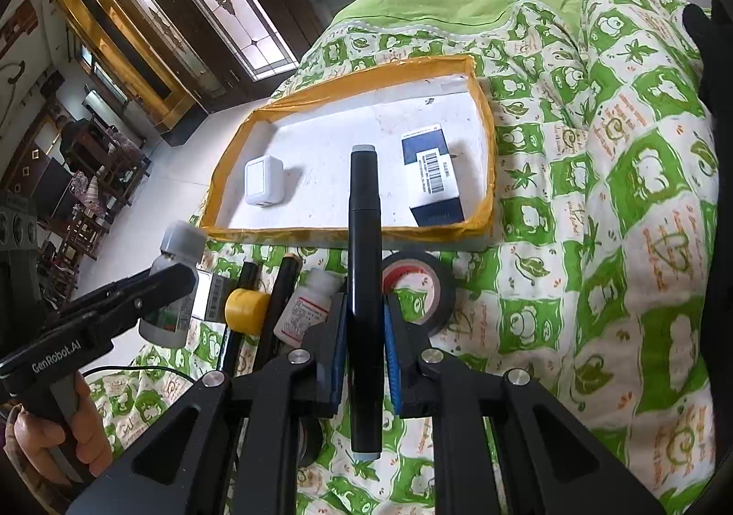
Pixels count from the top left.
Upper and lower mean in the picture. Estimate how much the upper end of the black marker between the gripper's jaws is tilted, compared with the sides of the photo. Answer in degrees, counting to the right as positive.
-1

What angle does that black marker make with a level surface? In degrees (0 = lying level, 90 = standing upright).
11°

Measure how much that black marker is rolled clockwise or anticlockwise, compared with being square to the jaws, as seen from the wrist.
1° anticlockwise

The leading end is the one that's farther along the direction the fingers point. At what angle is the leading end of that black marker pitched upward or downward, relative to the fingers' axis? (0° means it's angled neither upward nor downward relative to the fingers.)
55° up

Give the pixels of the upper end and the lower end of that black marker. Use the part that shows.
column 363, row 145 and column 367, row 460

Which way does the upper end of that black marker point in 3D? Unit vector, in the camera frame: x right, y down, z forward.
x=-0.01, y=-0.97, z=0.24

